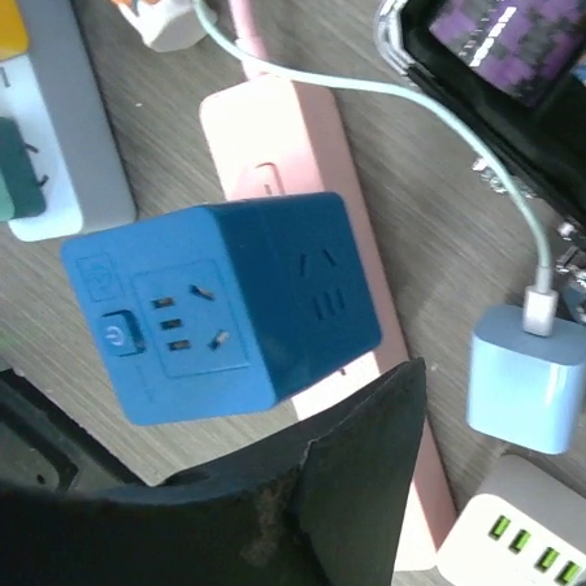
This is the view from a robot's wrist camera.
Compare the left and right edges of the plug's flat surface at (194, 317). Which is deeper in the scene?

the left edge

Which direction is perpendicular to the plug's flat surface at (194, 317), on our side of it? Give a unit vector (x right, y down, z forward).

(-0.61, 0.22, -0.76)

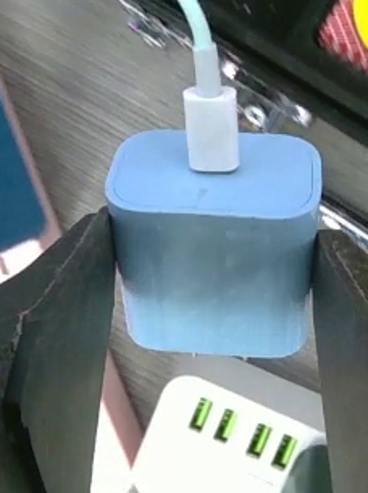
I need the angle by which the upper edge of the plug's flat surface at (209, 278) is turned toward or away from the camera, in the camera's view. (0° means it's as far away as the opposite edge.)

46° toward the camera

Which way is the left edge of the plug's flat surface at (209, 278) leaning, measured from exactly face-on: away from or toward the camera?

away from the camera

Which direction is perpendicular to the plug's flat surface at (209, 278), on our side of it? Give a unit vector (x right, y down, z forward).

(-0.16, 0.67, -0.72)

